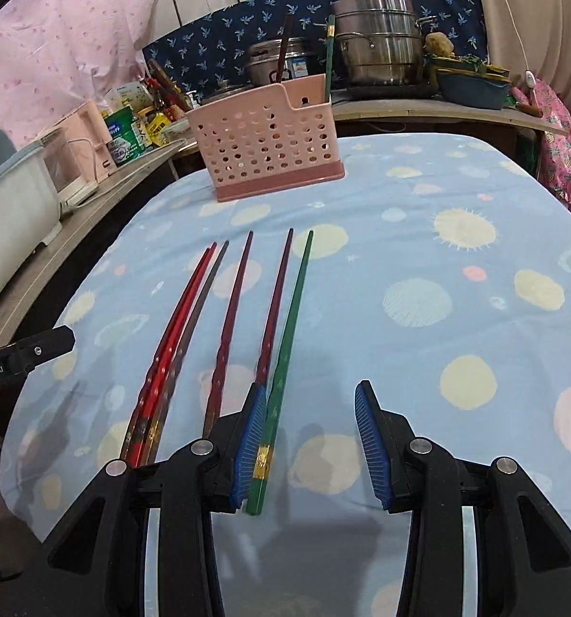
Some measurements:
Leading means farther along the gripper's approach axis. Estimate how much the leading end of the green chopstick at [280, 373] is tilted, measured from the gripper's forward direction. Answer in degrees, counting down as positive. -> -35
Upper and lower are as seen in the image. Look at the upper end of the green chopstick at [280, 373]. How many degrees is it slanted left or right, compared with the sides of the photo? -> 11° right
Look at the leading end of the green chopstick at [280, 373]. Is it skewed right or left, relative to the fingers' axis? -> right
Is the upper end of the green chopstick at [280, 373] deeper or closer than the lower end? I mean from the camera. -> deeper
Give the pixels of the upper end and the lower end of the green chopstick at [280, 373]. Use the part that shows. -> [311, 230] and [253, 515]
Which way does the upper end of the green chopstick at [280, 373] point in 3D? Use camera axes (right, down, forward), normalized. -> [0.17, -0.73, 0.66]
